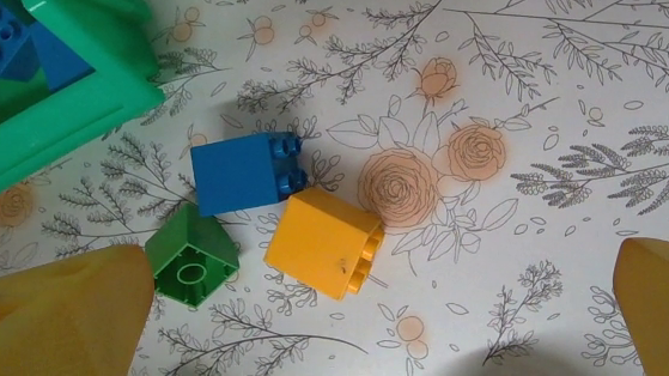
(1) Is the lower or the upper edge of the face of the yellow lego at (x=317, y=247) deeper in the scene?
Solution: lower
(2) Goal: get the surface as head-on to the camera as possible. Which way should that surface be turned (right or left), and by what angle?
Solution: turn it right by 17°
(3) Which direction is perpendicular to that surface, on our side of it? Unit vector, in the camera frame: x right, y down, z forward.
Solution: x=-0.26, y=0.12, z=-0.96
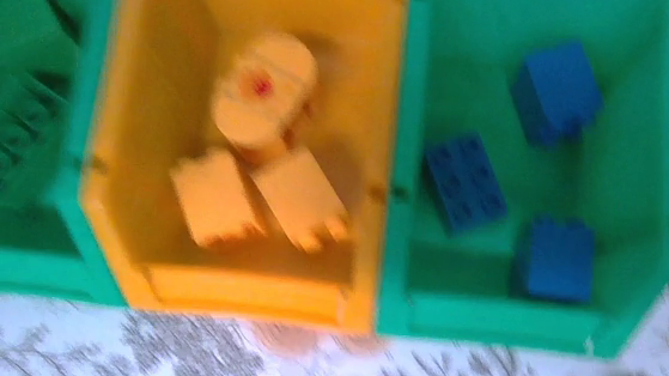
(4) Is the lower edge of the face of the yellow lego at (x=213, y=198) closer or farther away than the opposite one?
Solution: closer
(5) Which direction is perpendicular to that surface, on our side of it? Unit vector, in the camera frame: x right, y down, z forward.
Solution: x=-0.08, y=-0.32, z=-0.95
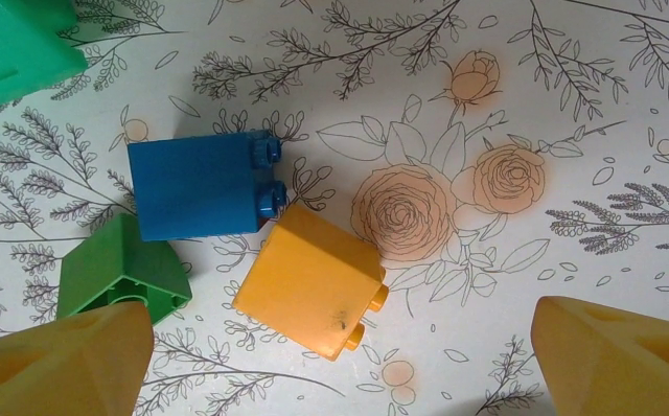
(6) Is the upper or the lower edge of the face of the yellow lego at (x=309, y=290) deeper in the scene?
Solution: lower
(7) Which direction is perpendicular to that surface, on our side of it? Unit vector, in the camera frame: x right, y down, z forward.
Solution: x=-0.06, y=0.23, z=-0.97
